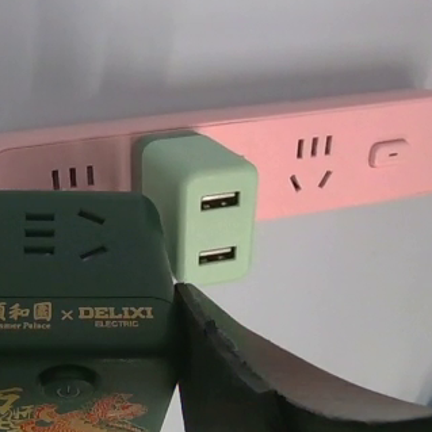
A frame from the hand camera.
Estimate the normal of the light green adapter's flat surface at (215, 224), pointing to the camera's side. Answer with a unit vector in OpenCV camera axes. x=0.44, y=0.33, z=-0.84
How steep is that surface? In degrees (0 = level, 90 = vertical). 3°
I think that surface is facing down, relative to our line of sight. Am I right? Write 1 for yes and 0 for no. 1
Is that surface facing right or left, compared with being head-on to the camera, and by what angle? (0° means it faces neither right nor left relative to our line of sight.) 28° right
